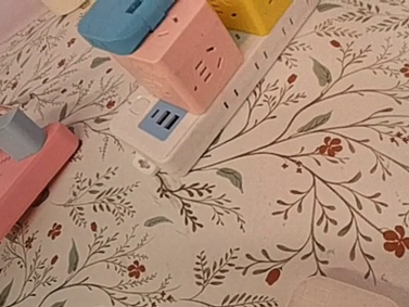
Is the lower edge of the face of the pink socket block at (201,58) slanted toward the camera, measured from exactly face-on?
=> No
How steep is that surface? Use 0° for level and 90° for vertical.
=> 90°
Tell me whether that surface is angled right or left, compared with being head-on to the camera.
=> Right
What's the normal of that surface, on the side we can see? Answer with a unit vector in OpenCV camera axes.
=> [0.69, 0.37, -0.62]
